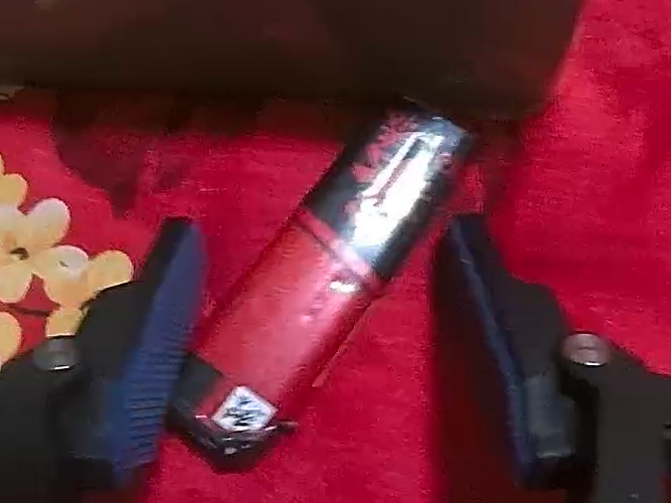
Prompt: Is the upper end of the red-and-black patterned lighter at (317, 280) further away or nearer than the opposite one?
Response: further away

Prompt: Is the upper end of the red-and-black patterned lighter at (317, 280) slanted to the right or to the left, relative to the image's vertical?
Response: right

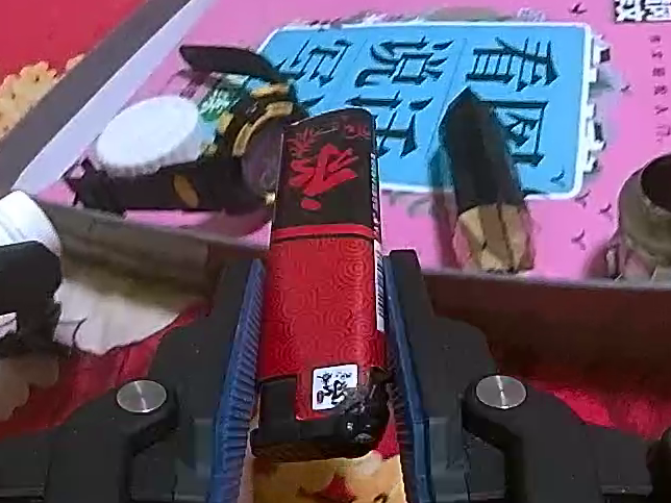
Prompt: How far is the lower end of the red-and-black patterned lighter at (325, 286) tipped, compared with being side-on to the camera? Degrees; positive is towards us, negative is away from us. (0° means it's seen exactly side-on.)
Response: 37

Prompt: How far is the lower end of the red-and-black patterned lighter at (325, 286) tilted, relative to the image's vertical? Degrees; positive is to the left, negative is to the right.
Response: 2

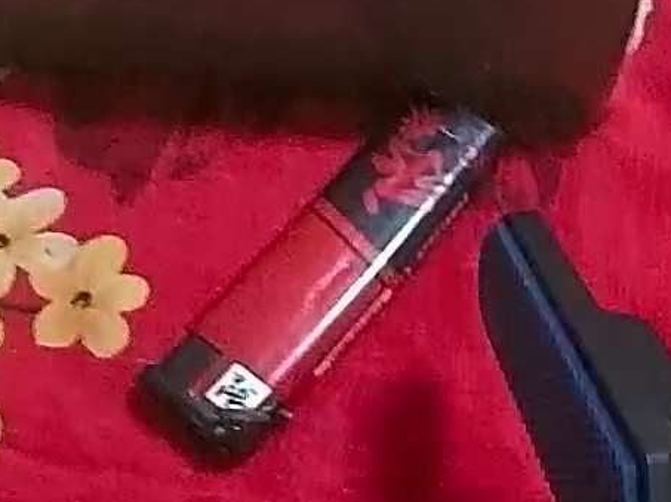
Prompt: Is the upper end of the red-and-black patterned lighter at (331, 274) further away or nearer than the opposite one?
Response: further away

